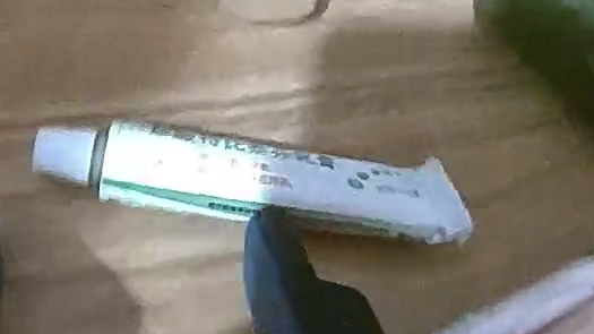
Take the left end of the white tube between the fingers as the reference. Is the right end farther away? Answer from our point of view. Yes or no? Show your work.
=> Ends: right <475, 210>; left <33, 144>
Axis, left to right (right, down, forward): (0.97, 0.15, 0.19)
Result: Yes
